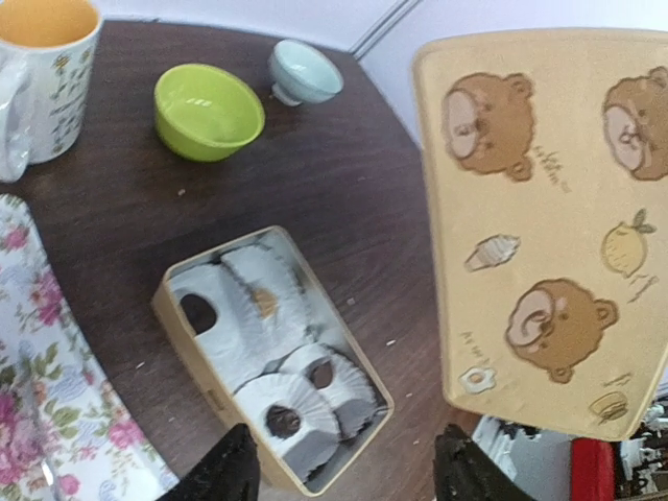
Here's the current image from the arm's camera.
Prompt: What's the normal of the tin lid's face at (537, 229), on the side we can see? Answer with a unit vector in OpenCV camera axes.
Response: x=-0.59, y=0.40, z=-0.70

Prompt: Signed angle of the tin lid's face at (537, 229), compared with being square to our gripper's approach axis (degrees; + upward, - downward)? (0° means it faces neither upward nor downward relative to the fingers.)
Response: -7

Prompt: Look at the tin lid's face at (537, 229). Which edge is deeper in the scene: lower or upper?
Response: Lower.

